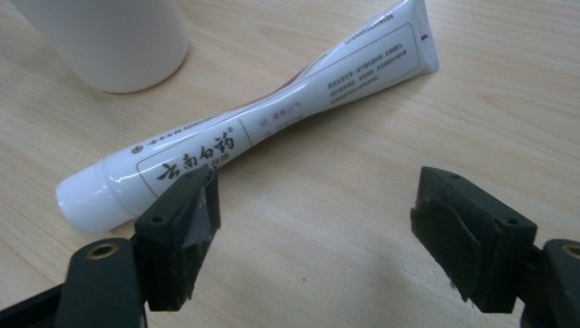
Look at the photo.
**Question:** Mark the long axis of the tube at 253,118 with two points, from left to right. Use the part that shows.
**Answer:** 64,214 and 433,28

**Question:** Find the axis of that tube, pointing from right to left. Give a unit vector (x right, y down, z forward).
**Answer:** (-0.85, 0.48, -0.23)

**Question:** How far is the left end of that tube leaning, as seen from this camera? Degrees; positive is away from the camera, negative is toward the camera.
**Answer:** -17

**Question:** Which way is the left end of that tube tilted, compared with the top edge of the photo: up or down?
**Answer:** down

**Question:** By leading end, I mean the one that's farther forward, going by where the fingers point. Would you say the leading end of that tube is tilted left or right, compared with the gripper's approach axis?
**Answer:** right

